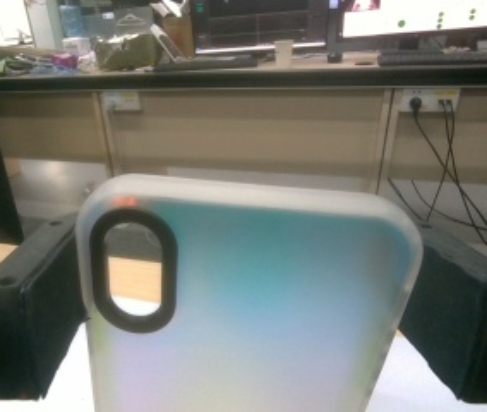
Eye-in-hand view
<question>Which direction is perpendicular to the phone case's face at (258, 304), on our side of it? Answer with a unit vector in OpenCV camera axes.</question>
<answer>x=0.04, y=0.37, z=-0.93</answer>
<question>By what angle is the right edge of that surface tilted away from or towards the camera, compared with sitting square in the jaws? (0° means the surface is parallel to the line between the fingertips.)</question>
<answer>towards by 4°</answer>
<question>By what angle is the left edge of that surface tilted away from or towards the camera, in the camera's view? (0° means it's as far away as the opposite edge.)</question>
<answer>towards by 4°</answer>
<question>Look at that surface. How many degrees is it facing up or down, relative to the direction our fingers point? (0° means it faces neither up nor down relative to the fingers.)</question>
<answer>down by 4°</answer>
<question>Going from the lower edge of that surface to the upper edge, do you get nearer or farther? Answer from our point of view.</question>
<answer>nearer</answer>
